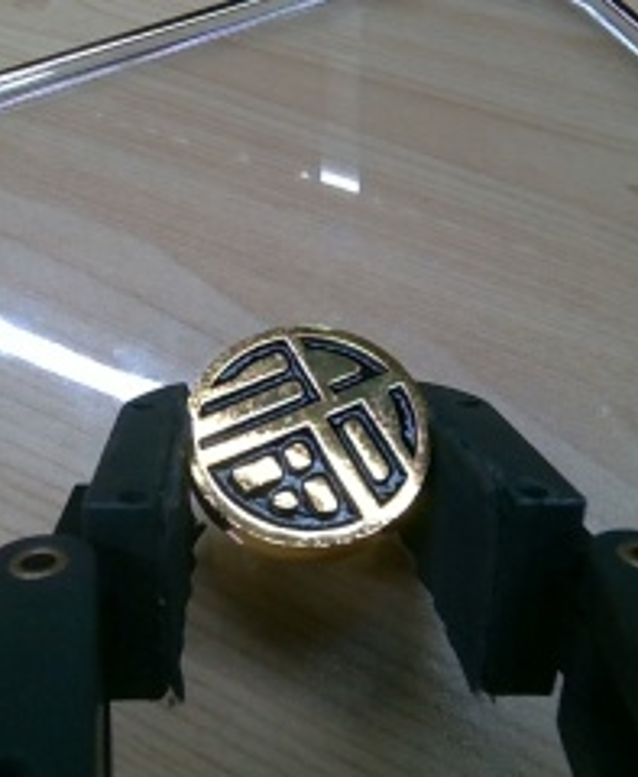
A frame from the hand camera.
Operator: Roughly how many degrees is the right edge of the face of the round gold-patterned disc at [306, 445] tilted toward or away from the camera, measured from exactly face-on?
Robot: Away by 1°
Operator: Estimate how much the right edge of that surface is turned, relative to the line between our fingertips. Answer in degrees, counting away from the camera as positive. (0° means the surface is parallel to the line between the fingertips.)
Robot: -4
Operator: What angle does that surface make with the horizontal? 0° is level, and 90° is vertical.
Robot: 3°
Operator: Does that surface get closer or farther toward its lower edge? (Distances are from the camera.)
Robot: Closer
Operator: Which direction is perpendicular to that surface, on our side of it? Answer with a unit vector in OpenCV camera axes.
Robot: x=0.03, y=-0.52, z=-0.86
